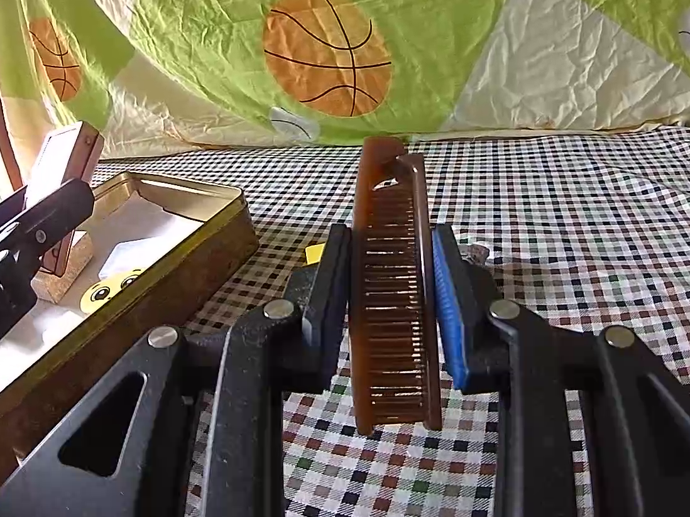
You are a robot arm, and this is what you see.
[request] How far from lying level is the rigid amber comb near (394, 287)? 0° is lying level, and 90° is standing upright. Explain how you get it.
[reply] Ends: upper (390, 137); lower (397, 434)
Axis, lower to upper (right, down, forward): x=0.04, y=-0.94, z=0.34
Up: x=-0.16, y=-0.79, z=-0.60
Result: 32 degrees
